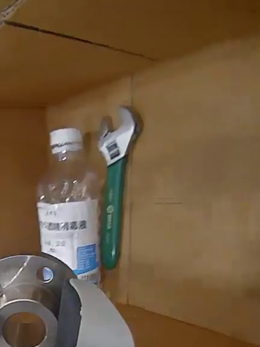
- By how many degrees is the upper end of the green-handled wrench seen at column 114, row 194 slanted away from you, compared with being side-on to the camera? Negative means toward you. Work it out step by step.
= Ends: upper column 119, row 107; lower column 109, row 269
Axis, lower to upper (right, down, forward): (0.03, -1.00, -0.02)
Result: -5
